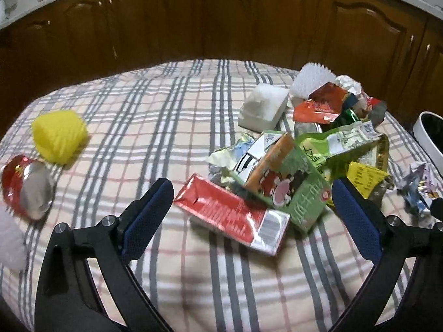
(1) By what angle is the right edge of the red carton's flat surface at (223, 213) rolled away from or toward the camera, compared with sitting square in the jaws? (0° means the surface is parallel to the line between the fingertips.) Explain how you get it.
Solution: Normal (right, down, forward): x=-0.03, y=-0.53, z=-0.85
Line between the fingertips: x=0.99, y=0.02, z=-0.13
Result: Away from the camera by 4°
